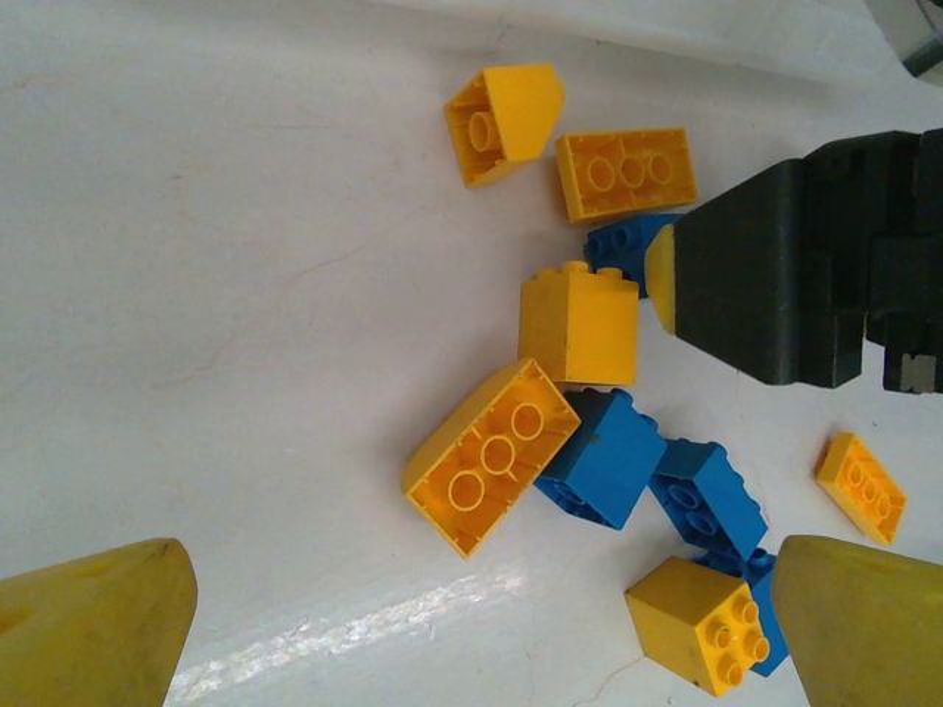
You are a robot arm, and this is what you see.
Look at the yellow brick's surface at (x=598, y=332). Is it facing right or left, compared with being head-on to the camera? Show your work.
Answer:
Normal (right, down, forward): (0.45, -0.04, -0.89)
Result: right
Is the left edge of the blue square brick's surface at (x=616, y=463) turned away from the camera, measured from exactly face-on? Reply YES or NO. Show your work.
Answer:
Normal (right, down, forward): (0.46, -0.04, -0.89)
Result: NO
